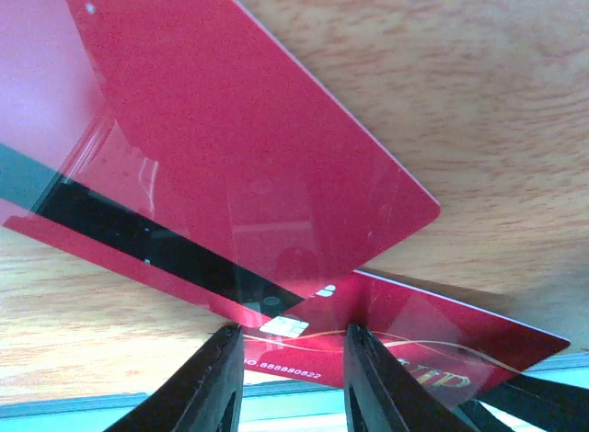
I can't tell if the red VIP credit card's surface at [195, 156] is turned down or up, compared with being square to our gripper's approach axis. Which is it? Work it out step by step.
Normal (right, down, forward): [0.08, 0.69, -0.72]
Fingers: [0.01, -0.43, 0.90]
Result: down

